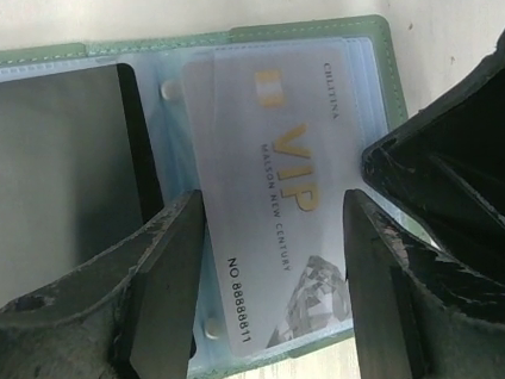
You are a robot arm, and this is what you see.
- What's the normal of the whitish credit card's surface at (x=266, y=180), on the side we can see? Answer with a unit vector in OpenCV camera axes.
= x=0.28, y=0.01, z=-0.96
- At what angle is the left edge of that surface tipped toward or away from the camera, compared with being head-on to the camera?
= 18° toward
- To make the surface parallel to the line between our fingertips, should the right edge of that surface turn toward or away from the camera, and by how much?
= turn it 19° toward the camera
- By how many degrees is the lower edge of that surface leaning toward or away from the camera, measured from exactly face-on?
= 0°
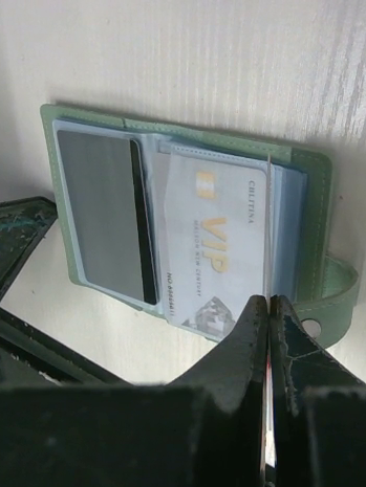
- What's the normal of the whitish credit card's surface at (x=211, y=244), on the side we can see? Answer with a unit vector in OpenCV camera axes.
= x=-0.59, y=0.37, z=-0.72
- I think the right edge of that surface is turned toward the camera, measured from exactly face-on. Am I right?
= yes
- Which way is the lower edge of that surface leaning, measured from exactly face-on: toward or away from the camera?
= away
